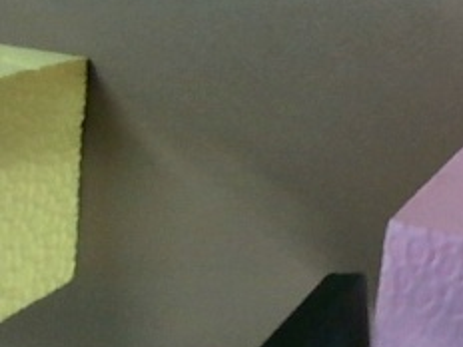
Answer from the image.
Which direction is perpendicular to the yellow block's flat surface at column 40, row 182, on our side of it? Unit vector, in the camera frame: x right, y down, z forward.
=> (0.86, 0.21, -0.46)
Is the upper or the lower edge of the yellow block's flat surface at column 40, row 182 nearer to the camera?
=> upper
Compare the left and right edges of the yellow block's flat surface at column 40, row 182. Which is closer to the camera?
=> left
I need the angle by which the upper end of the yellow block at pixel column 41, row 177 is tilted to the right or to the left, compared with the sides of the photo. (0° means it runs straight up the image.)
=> right by 3 degrees
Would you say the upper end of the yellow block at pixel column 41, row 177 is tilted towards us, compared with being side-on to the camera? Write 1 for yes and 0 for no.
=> 1
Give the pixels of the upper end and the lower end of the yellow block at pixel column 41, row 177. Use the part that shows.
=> column 47, row 47 and column 34, row 314
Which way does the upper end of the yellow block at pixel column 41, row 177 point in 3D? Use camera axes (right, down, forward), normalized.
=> (0.03, -0.93, -0.37)
